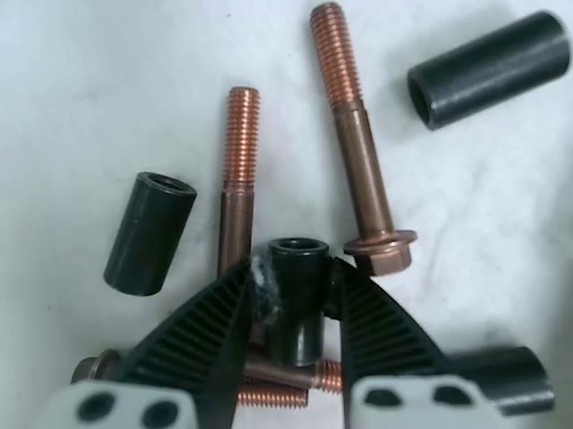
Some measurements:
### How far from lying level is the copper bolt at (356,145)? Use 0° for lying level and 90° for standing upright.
6 deg

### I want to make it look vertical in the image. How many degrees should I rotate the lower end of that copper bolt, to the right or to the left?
turn it left by 13 deg

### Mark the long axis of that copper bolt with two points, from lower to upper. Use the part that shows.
(385,274) and (324,3)

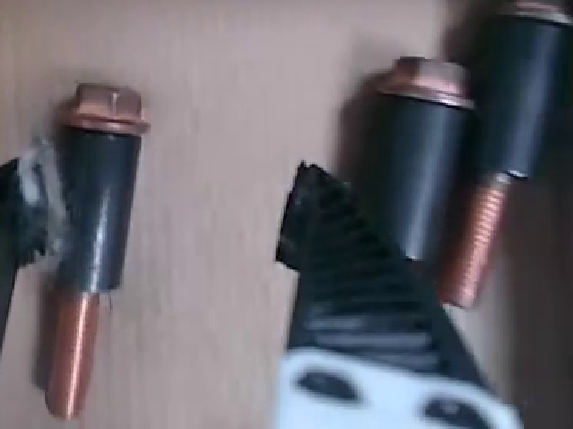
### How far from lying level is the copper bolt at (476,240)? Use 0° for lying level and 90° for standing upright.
7 deg

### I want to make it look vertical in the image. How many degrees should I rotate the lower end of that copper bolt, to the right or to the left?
turn it right by 16 deg

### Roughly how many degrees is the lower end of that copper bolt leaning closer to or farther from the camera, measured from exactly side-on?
farther by 10 deg

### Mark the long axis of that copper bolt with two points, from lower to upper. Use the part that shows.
(456,307) and (496,174)

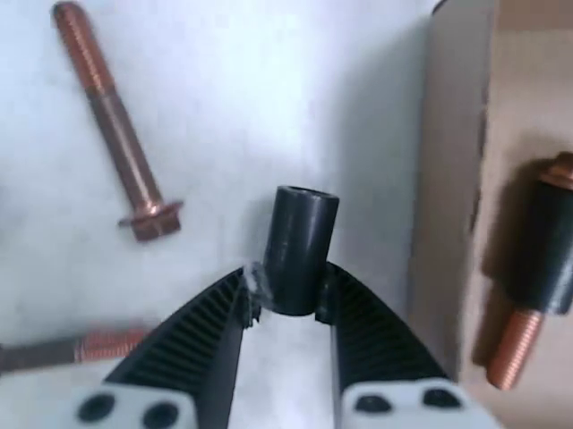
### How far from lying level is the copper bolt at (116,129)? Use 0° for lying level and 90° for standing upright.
4 deg

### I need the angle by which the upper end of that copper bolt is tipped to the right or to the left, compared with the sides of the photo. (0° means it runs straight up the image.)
left by 23 deg

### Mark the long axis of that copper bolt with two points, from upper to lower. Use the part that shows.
(63,1) and (162,237)

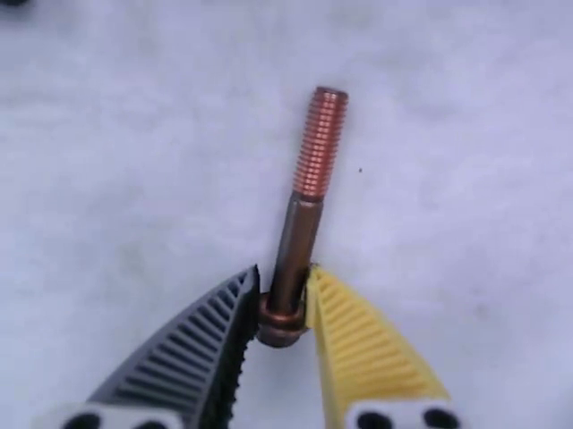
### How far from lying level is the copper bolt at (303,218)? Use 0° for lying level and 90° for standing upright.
7 deg

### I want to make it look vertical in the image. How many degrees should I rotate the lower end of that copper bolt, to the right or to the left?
turn it right by 13 deg

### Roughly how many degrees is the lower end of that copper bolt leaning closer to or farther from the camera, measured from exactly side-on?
farther by 17 deg

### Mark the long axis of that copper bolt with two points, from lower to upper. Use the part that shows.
(273,347) and (333,89)

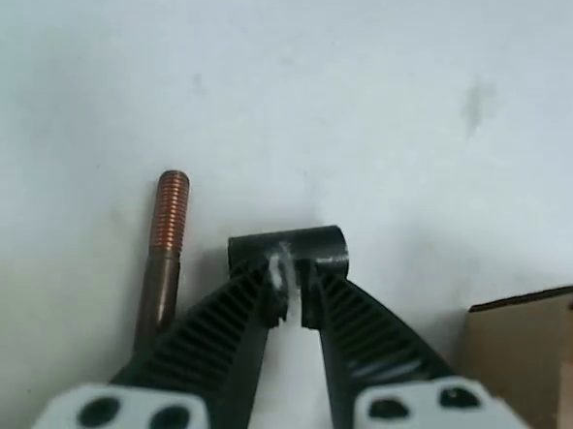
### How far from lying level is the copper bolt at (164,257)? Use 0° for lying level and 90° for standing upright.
3 deg

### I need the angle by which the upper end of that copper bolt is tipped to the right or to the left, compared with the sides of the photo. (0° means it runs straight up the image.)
right by 7 deg

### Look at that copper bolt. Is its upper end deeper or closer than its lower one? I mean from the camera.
deeper

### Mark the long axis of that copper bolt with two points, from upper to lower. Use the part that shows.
(175,170) and (151,351)

